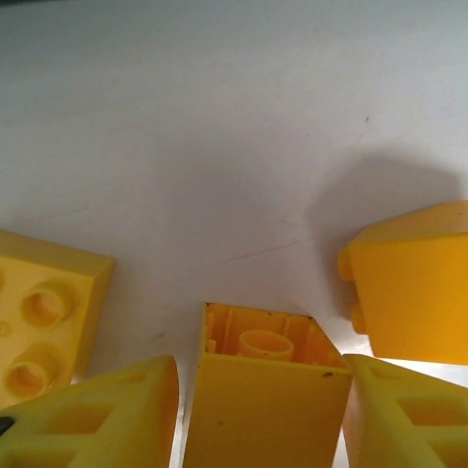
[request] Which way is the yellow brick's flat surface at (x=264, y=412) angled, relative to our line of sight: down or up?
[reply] down
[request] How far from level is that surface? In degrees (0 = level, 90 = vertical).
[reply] 0 degrees
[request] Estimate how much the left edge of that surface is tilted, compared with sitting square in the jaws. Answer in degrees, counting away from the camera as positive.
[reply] -7
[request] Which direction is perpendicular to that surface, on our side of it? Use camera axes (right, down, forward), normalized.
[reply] (0.07, 0.16, -0.98)
